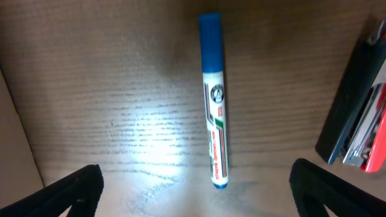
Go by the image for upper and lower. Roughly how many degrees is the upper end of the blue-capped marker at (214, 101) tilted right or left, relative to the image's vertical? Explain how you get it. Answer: Ends: upper (210, 13); lower (219, 188)
Result: left by 3 degrees
